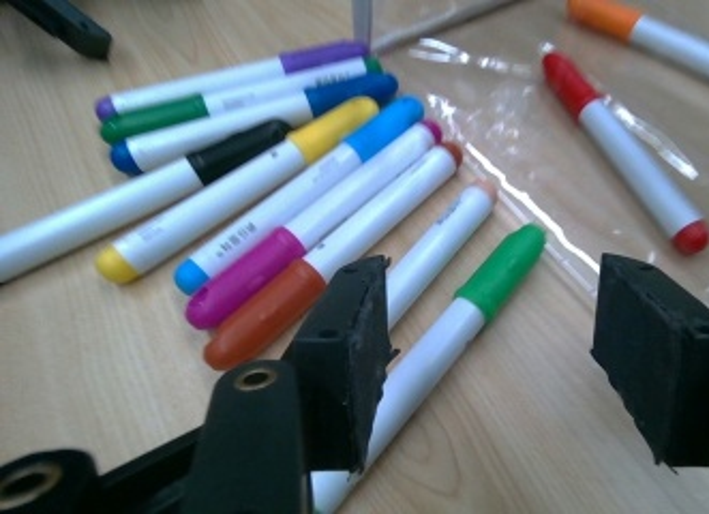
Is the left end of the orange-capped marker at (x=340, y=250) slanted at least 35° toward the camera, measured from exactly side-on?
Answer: no
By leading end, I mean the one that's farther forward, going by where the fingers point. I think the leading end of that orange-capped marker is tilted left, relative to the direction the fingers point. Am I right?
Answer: no
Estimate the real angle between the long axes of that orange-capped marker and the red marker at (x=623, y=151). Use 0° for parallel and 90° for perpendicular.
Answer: 60°
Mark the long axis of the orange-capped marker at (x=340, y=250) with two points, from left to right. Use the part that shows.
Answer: (x=209, y=364) and (x=457, y=148)
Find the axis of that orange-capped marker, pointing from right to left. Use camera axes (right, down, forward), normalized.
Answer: [-0.69, 0.63, -0.34]
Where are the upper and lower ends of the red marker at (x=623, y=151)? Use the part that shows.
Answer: (x=544, y=56) and (x=703, y=249)
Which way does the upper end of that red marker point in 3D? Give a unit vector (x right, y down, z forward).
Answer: [-0.27, -0.79, 0.55]
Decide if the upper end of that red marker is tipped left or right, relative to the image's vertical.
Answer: left
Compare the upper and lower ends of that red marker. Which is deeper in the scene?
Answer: the upper end
